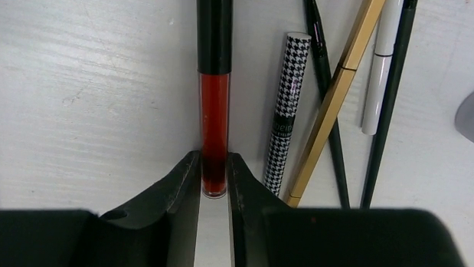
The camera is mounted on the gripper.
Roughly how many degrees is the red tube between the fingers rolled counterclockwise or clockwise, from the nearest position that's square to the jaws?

1 deg clockwise

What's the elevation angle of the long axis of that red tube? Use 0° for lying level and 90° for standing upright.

3 deg

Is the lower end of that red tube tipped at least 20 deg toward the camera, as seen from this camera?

no

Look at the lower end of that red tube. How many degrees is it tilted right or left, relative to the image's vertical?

0 deg

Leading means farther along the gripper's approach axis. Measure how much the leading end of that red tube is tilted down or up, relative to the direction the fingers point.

72 deg up

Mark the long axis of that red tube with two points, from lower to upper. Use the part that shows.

(214, 197) and (214, 73)

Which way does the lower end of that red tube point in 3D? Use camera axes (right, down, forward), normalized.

[-0.04, 0.82, 0.57]

